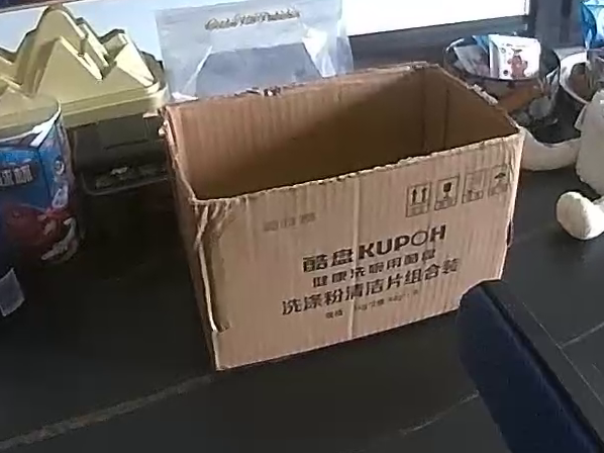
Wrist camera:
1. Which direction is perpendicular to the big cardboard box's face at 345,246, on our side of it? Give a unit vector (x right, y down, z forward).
[0.29, 0.57, -0.77]
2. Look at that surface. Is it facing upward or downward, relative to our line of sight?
Down
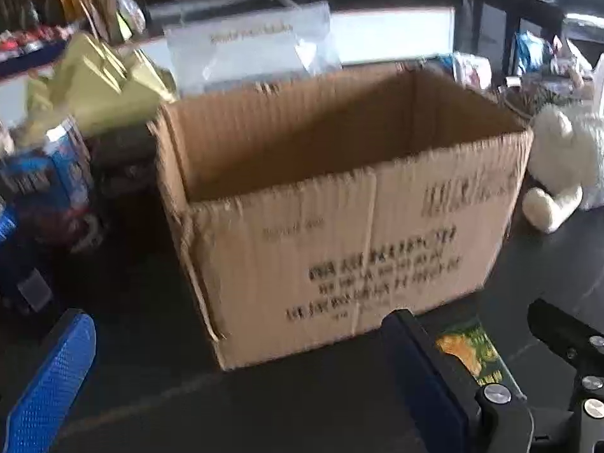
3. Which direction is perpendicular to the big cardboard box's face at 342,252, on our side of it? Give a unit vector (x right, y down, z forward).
[0.31, 0.63, -0.72]
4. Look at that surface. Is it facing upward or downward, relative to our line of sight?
Down
